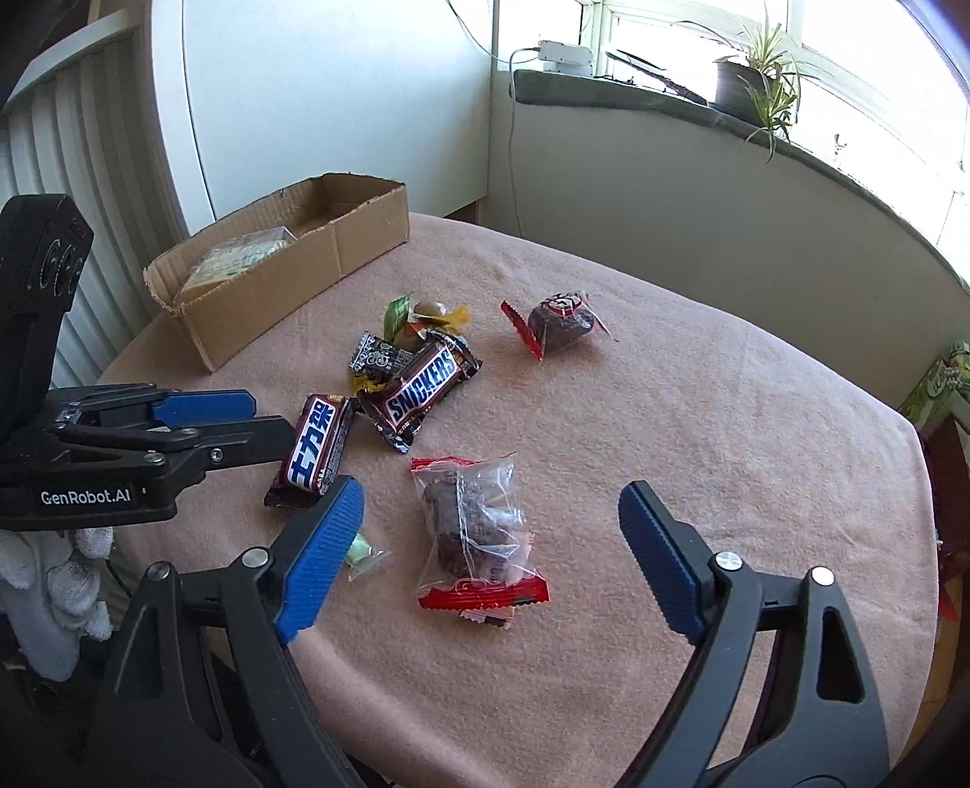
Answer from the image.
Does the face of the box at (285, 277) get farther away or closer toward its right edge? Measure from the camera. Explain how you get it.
Normal (right, down, forward): x=0.83, y=0.49, z=-0.27
Result: farther away

